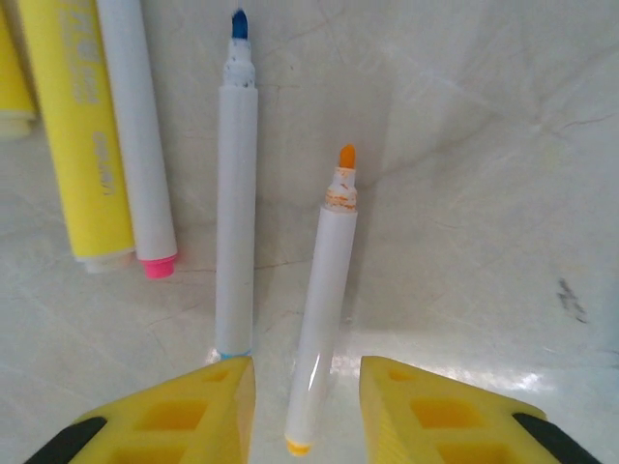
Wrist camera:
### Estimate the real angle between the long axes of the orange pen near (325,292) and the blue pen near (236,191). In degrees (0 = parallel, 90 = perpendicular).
5°

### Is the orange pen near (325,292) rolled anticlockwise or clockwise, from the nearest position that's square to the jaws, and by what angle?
9° clockwise

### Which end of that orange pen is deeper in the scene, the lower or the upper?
lower

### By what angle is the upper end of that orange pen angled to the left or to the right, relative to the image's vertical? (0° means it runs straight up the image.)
10° right

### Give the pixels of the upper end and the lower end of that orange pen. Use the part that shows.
(350,145) and (296,455)

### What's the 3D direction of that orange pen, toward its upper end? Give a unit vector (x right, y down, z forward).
x=0.15, y=-0.96, z=-0.24

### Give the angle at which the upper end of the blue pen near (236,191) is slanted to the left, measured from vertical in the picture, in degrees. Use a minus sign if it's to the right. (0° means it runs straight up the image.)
-1

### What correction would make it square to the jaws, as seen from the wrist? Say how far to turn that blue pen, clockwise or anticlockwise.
turn it 4° anticlockwise

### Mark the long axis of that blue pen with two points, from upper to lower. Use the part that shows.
(241,9) and (232,357)

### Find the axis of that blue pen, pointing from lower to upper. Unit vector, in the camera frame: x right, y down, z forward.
x=0.06, y=-0.98, z=-0.21

